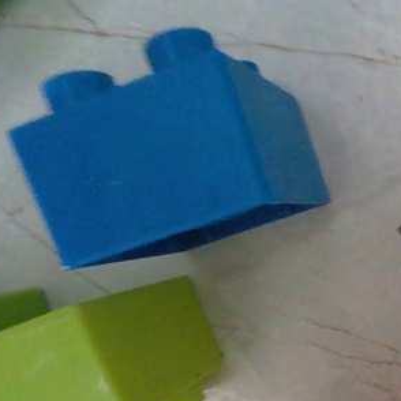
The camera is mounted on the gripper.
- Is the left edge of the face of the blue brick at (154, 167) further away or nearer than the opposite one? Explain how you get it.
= Normal (right, down, forward): [-0.45, 0.00, -0.89]
Result: further away
